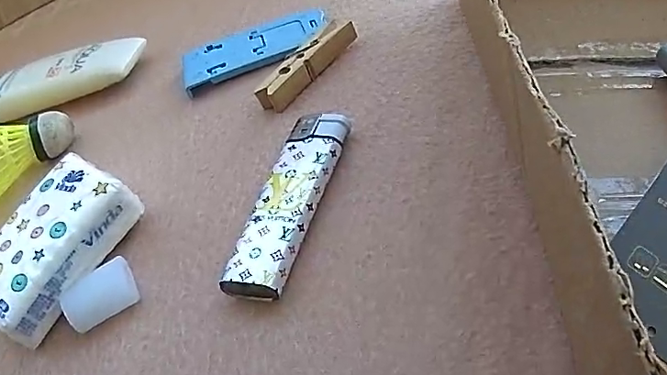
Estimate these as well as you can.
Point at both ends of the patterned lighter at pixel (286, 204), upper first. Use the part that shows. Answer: (330, 109) and (246, 301)
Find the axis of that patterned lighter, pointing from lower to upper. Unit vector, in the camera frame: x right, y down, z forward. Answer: (0.29, -0.76, 0.59)
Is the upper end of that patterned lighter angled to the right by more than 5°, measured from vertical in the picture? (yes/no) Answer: yes
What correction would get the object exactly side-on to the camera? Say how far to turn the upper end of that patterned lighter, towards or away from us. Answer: turn it 34° towards us
